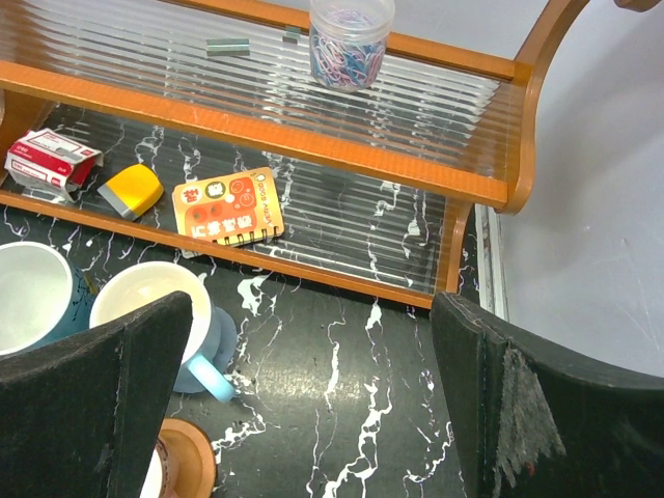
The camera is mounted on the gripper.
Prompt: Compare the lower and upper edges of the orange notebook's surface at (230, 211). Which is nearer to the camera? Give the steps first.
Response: Normal (right, down, forward): (0.03, -0.34, -0.94)
Result: lower

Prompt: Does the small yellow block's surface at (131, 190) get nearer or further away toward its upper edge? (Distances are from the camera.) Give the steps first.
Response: Normal (right, down, forward): (0.15, -0.33, -0.93)
Result: further away

